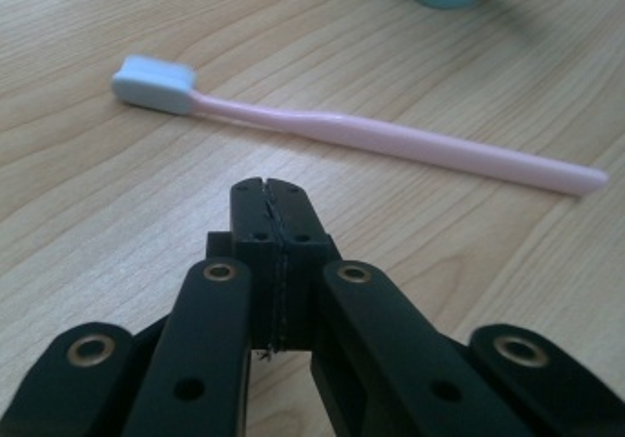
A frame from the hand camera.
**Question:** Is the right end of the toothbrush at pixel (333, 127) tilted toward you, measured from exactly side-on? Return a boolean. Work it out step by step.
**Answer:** Ends: right (603, 187); left (111, 80)
Axis, left to right (right, down, forward): (0.94, 0.18, 0.30)
Result: False

